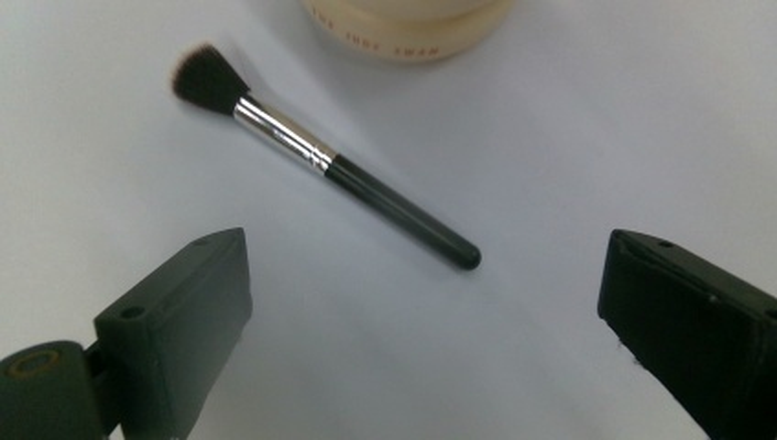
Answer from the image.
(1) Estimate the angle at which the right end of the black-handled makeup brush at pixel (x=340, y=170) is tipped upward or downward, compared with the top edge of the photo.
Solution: 34 degrees downward.
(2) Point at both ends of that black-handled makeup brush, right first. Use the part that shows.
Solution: (x=479, y=262) and (x=180, y=64)
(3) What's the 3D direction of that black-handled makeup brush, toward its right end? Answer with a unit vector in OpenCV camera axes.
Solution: (0.83, 0.55, -0.02)
